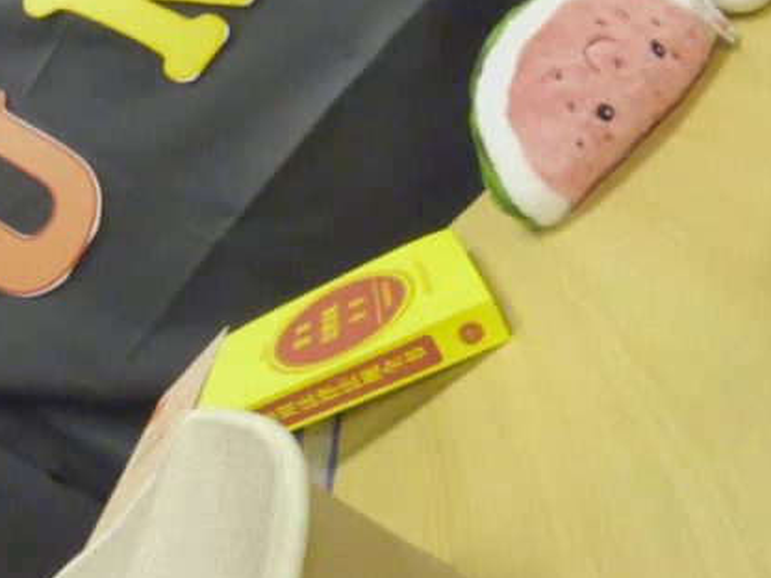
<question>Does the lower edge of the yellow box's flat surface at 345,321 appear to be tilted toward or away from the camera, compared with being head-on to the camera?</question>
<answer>toward</answer>
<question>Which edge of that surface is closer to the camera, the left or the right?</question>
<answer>the right edge</answer>
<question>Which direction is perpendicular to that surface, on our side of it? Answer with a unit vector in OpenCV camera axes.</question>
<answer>[-0.46, -0.78, -0.43]</answer>
